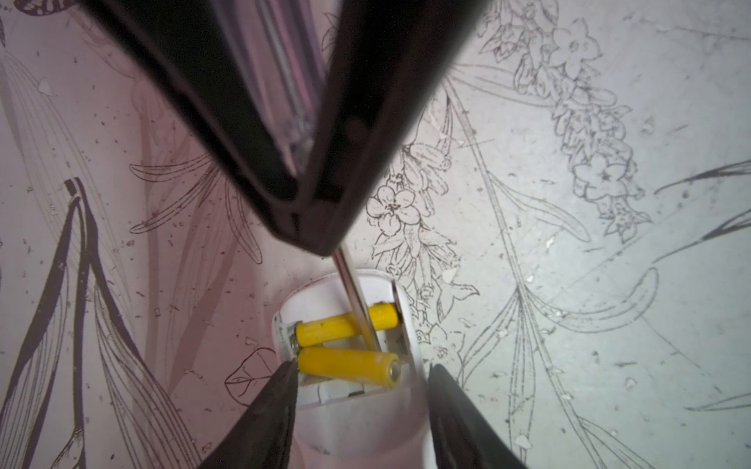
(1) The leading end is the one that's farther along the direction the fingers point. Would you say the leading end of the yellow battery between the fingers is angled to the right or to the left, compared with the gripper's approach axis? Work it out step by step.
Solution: Ends: left (298, 358); right (400, 372)
Axis, right to left (right, down, forward): (-0.88, 0.12, 0.45)
Fingers: (-0.06, -0.46, 0.88)
Result: To the left
